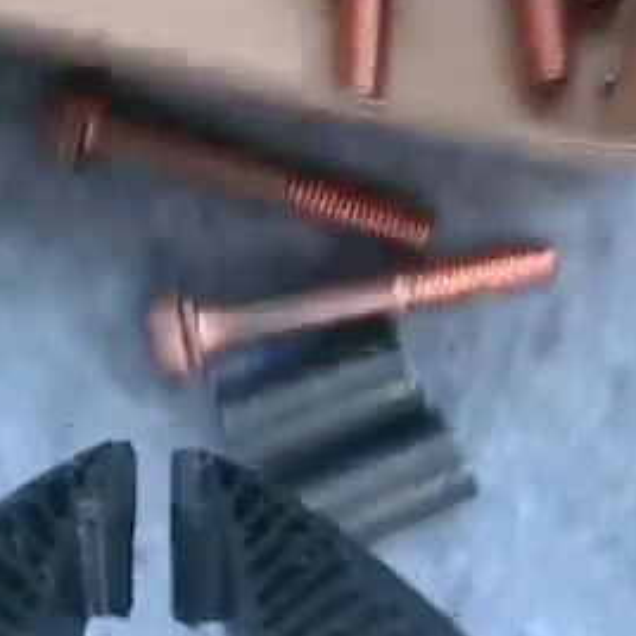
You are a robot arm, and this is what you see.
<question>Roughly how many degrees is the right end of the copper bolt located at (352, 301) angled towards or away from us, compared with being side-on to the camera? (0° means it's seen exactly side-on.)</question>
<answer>0°</answer>
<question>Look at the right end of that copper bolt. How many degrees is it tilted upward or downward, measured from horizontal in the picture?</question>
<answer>upward by 12°</answer>
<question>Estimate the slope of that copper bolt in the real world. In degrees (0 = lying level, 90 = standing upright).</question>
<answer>3°</answer>
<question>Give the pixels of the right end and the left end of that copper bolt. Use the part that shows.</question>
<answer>(559, 259) and (151, 343)</answer>
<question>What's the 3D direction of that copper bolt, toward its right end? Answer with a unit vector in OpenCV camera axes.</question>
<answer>[0.98, -0.20, -0.03]</answer>
